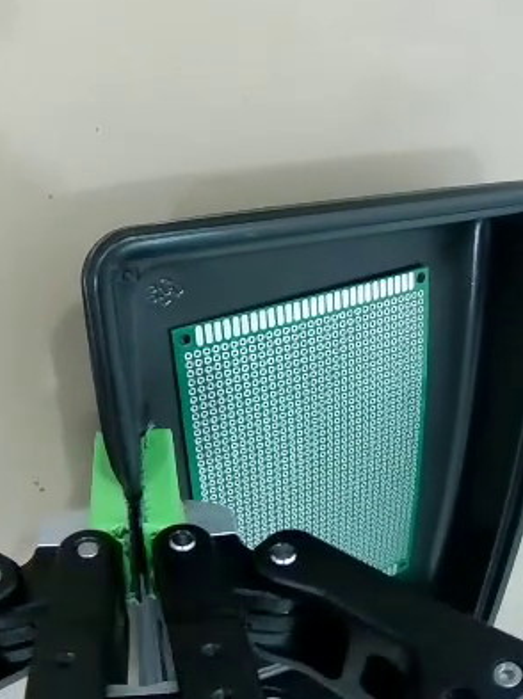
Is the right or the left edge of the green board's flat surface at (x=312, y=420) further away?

Right

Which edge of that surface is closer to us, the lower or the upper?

Upper

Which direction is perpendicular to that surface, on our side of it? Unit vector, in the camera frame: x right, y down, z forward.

(0.48, 0.37, -0.80)

